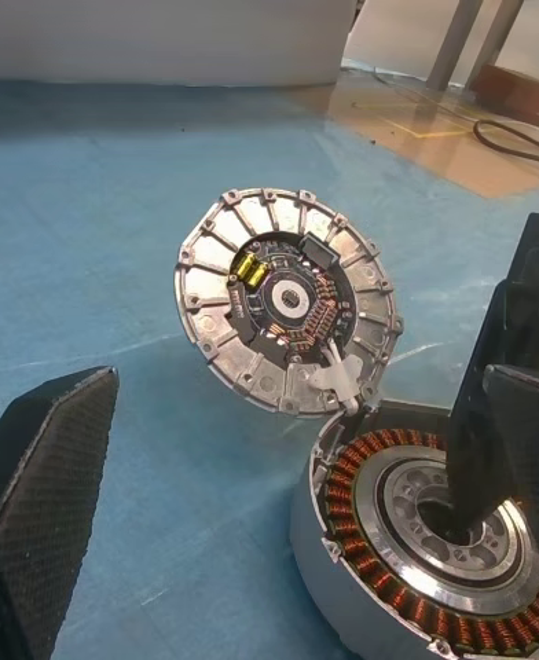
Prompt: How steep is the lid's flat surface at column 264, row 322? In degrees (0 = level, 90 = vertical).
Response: 31°

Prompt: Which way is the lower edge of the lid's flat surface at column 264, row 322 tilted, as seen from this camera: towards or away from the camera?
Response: towards

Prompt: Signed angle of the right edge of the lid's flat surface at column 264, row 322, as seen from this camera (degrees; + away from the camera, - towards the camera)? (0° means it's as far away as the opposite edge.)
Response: 27

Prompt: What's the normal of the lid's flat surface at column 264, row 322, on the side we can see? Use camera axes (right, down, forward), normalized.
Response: (0.43, -0.35, -0.83)

